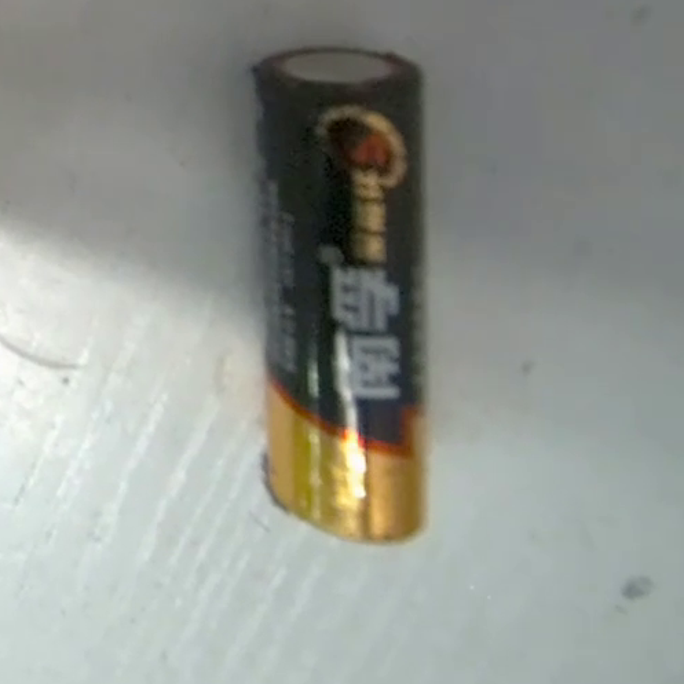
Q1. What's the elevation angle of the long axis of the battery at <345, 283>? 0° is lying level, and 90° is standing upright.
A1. 4 degrees

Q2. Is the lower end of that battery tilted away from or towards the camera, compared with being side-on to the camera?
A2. Away from the camera

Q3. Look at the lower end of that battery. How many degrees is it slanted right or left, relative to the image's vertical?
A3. Left by 1 degree

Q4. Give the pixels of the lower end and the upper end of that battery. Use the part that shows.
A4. <340, 536> and <349, 48>

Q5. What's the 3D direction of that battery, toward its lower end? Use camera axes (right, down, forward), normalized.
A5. (-0.11, 0.90, 0.42)

